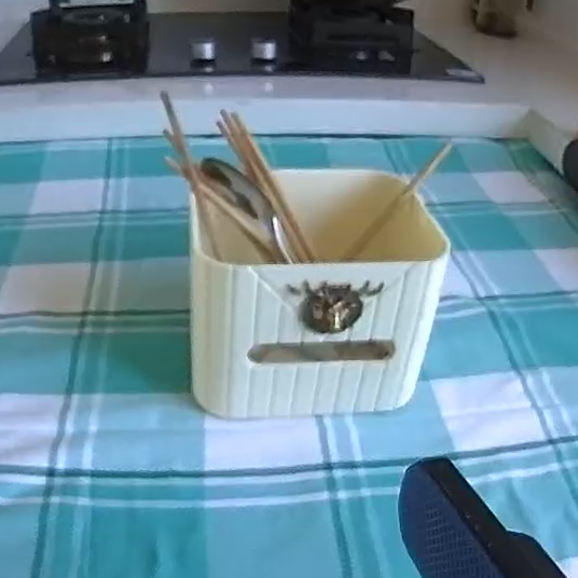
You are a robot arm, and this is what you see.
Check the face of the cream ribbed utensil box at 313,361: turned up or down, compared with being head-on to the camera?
down
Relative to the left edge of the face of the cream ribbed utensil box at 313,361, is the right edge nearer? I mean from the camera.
no
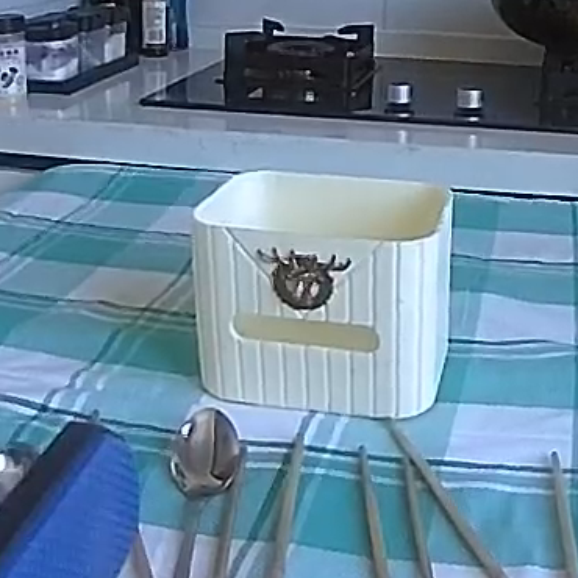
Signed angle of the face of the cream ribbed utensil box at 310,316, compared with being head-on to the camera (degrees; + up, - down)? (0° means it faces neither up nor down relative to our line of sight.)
-26
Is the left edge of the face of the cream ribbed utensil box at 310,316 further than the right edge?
yes
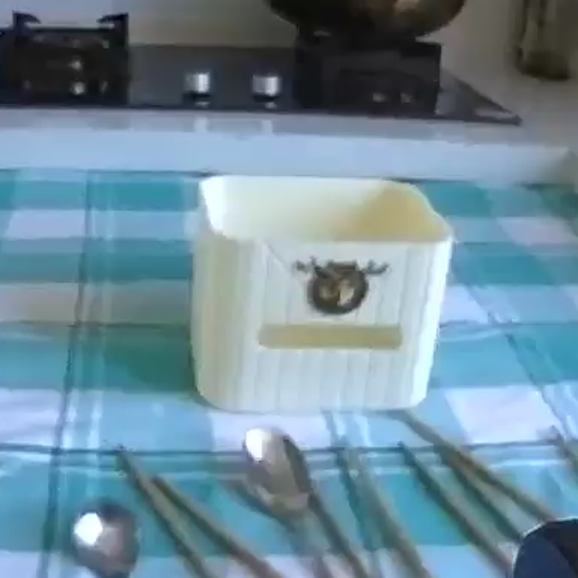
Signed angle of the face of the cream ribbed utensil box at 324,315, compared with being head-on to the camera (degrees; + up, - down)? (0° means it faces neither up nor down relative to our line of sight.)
-28
